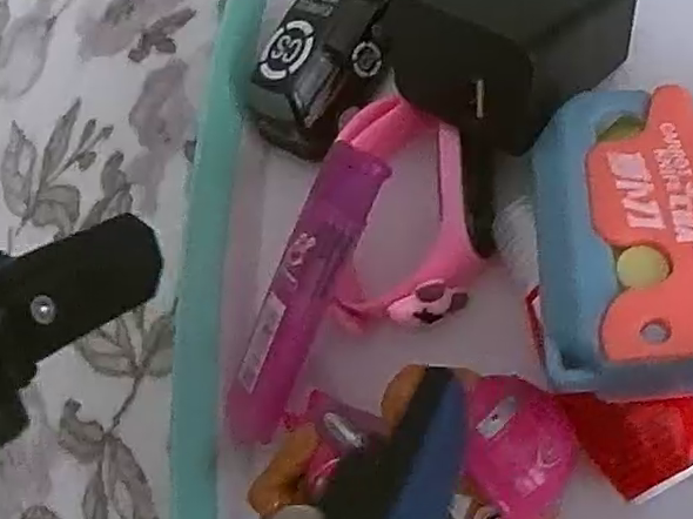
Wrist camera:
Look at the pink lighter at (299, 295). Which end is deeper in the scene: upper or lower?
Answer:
lower
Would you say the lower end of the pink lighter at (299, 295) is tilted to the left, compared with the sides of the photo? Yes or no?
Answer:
yes
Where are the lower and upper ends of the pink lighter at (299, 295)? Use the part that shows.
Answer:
(244, 443) and (361, 149)
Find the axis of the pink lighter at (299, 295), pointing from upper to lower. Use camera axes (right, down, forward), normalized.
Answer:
(-0.39, 0.90, 0.19)
